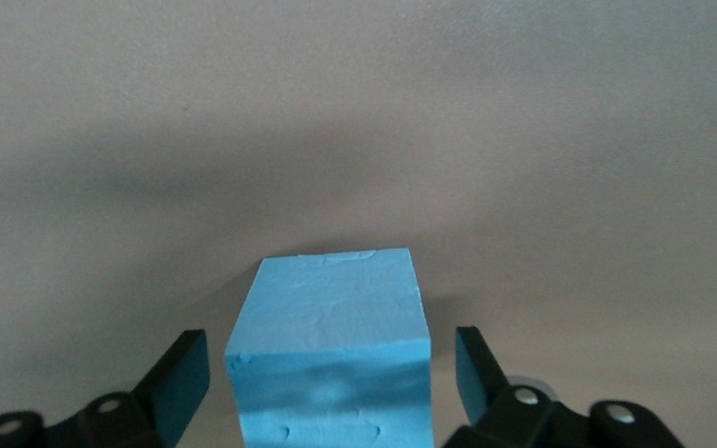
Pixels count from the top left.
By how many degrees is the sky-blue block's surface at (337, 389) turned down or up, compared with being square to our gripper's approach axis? down by 8 degrees
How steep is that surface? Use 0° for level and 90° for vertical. 1 degree
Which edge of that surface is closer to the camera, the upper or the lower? upper
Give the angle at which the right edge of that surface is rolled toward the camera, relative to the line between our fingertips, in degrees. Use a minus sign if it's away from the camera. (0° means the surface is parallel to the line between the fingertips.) 0
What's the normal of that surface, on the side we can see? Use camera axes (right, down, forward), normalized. (0.01, 0.35, -0.94)
